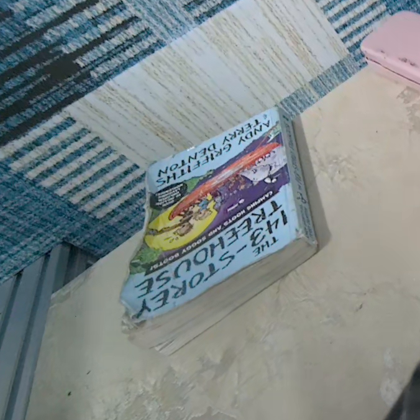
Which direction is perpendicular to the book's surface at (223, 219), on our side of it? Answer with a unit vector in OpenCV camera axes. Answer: [-0.59, -0.62, -0.51]
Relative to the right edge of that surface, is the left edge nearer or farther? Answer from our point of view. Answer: farther
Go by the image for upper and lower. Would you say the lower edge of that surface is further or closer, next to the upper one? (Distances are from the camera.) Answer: closer
